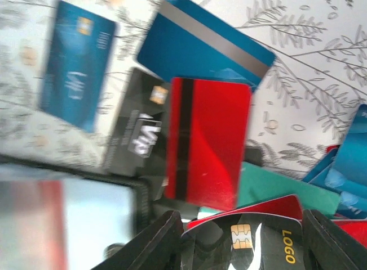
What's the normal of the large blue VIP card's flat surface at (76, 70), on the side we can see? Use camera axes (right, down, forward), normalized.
x=-0.42, y=0.16, z=-0.89
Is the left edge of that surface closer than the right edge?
no
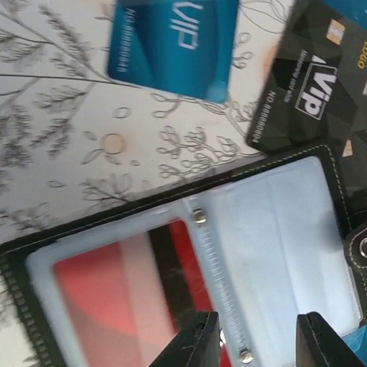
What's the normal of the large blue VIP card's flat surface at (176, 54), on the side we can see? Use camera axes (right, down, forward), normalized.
x=0.20, y=0.00, z=-0.98
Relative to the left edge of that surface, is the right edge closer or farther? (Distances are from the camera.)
farther
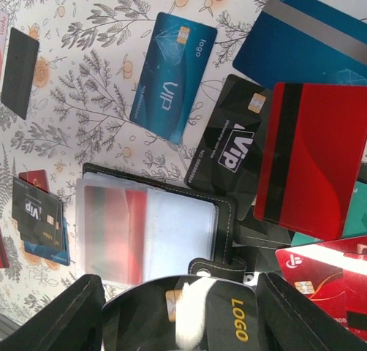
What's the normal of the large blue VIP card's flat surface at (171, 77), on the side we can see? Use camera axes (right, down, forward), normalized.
x=-0.54, y=0.14, z=-0.83
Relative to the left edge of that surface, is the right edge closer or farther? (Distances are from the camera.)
closer
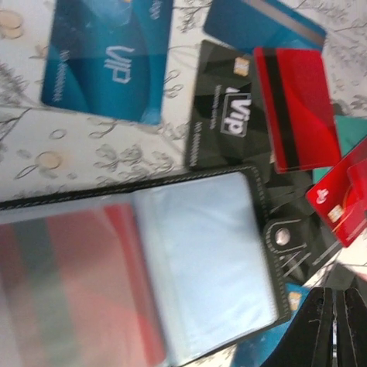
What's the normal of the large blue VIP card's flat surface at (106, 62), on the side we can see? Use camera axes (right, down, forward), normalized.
x=0.17, y=-0.12, z=-0.98
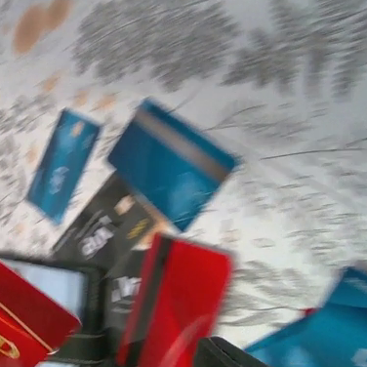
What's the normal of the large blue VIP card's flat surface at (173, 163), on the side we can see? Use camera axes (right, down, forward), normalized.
x=-0.51, y=-0.19, z=-0.84
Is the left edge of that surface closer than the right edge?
no
